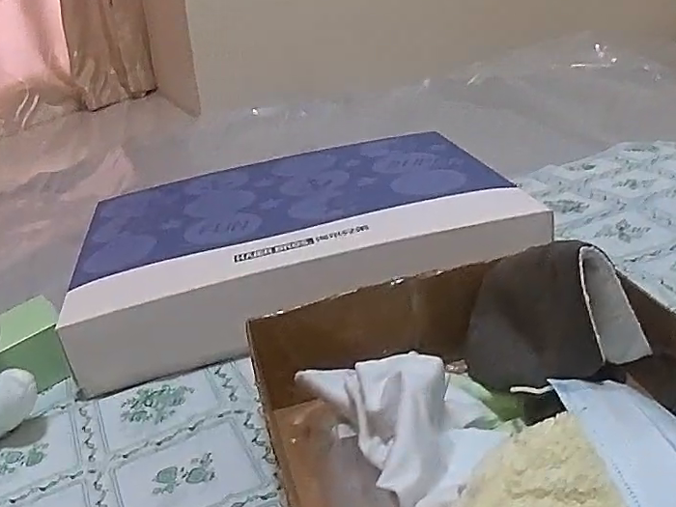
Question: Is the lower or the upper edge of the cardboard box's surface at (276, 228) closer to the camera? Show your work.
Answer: Normal (right, down, forward): [-0.15, -0.90, -0.40]
Result: Lower

